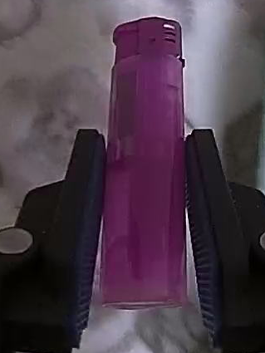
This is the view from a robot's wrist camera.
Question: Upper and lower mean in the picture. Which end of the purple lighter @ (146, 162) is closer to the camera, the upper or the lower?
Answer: lower

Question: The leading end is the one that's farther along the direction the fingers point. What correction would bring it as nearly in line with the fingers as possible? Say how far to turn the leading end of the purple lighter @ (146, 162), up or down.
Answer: turn it down by 46 degrees

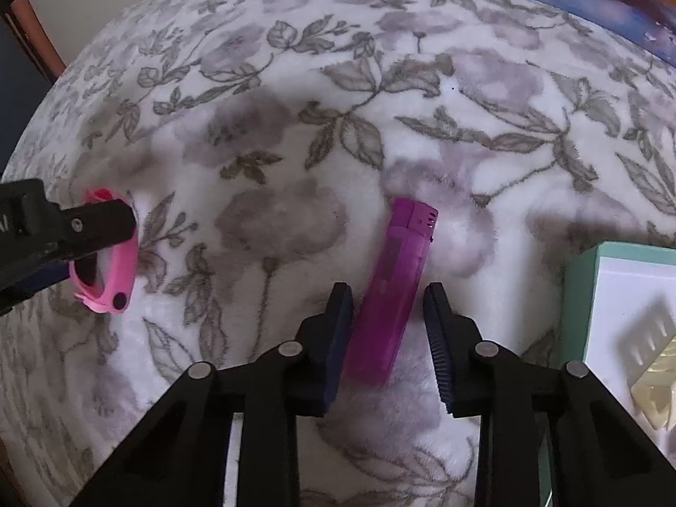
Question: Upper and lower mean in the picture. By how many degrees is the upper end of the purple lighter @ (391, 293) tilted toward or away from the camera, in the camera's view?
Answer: away by 7 degrees

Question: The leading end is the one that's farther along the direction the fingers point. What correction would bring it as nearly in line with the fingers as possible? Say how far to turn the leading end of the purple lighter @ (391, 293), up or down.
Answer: turn it down by 54 degrees

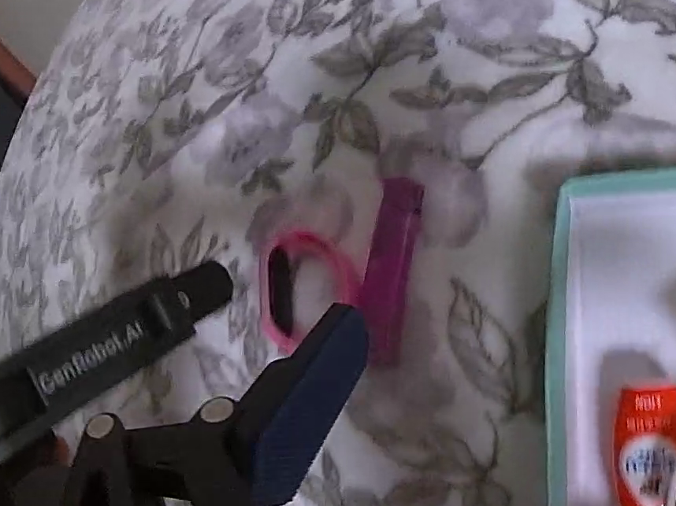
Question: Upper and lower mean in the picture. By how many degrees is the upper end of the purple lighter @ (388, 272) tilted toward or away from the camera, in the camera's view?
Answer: away by 8 degrees

